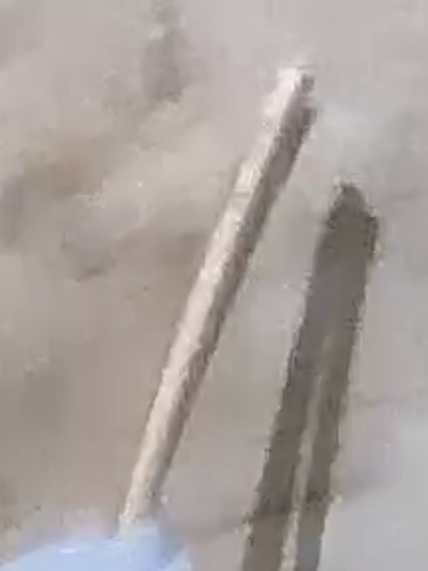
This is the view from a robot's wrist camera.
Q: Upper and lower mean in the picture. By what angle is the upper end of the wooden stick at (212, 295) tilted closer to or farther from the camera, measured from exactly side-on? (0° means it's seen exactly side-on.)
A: Farther from the camera by 17 degrees.
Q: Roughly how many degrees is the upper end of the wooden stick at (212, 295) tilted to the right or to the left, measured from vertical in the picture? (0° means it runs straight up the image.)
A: To the right by 21 degrees.
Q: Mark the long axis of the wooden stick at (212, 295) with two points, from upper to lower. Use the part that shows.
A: (309, 67) and (129, 531)
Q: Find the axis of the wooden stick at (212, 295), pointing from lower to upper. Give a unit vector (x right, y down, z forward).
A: (0.30, -0.91, 0.29)
